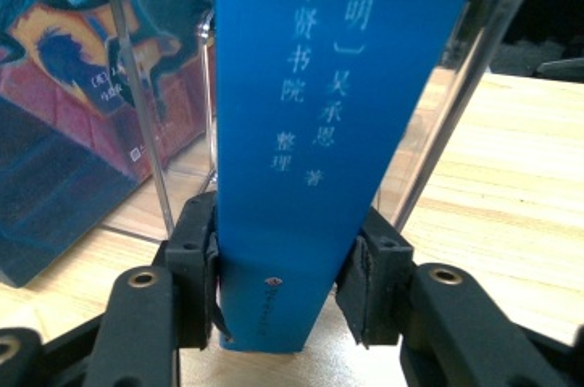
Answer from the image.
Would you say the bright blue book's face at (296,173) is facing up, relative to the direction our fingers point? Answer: nope
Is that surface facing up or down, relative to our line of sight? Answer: down
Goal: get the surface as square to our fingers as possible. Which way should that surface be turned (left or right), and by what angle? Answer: turn it right by 3°
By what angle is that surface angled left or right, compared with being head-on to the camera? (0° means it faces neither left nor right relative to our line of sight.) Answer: right by 5°
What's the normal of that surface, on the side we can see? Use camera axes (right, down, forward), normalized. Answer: [0.06, 0.67, -0.74]
